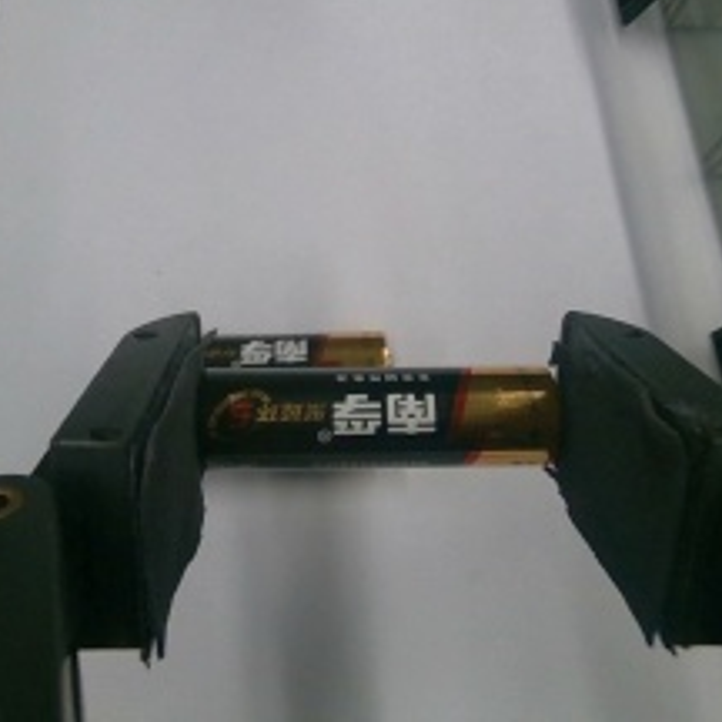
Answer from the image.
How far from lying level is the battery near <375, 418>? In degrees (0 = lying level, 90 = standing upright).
2 degrees.
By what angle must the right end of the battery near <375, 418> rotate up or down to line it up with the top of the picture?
0 degrees.
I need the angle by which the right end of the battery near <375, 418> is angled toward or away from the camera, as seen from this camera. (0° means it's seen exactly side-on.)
4 degrees away from the camera.
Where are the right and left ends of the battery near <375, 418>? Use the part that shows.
<557, 419> and <198, 417>
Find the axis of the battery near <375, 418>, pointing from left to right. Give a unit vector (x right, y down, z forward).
(1.00, 0.00, 0.05)
